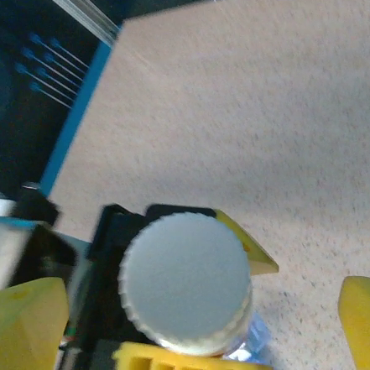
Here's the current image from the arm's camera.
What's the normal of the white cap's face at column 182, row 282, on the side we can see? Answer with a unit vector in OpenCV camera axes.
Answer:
[-0.15, -0.45, -0.88]
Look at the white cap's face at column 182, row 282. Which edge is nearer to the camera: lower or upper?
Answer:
lower
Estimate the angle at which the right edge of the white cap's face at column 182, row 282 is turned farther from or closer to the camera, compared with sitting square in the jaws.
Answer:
6° closer
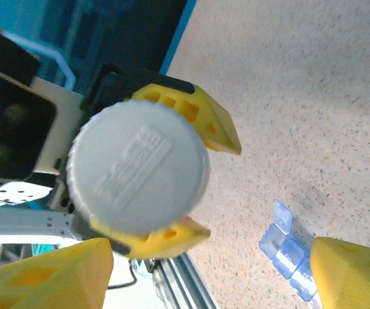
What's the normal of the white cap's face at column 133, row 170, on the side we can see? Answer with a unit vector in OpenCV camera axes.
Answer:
[-0.06, -0.07, -1.00]
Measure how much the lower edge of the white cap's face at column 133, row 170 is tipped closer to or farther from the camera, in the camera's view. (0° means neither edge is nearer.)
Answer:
1° closer
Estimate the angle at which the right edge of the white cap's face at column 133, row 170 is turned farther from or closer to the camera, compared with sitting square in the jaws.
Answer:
2° farther
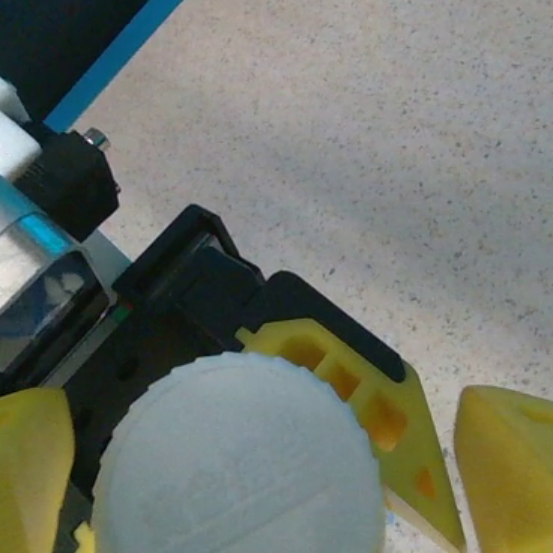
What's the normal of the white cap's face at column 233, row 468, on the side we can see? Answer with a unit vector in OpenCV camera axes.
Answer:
[0.00, -0.48, -0.88]
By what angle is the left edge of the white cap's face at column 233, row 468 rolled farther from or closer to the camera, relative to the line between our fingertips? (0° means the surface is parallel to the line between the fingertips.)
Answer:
1° farther
